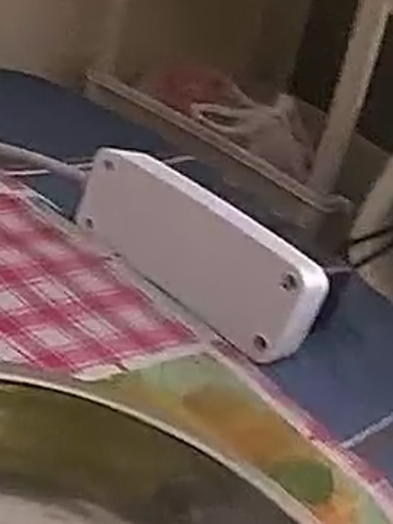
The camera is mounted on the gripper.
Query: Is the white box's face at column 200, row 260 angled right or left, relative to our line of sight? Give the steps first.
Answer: Normal (right, down, forward): (-0.48, 0.03, -0.87)
Result: Left
